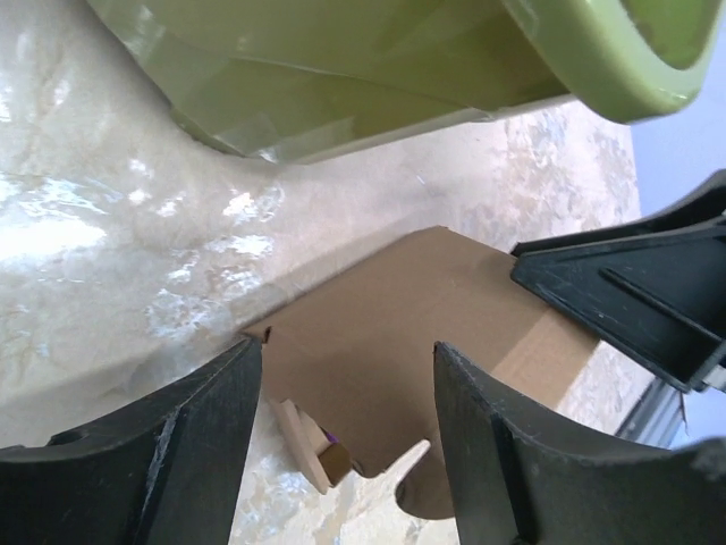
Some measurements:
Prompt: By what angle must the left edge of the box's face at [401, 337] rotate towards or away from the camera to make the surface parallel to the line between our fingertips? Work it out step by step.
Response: Normal (right, down, forward): (-0.10, -0.83, -0.55)
Line between the fingertips: (1.00, 0.00, 0.00)
Result: Turn it towards the camera by 6 deg.

